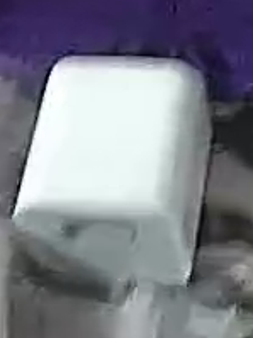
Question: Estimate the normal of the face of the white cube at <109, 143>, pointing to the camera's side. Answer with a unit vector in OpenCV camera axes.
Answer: x=-0.22, y=-0.44, z=-0.87

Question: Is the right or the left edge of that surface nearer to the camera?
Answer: right

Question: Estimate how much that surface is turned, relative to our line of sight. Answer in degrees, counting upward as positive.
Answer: 29

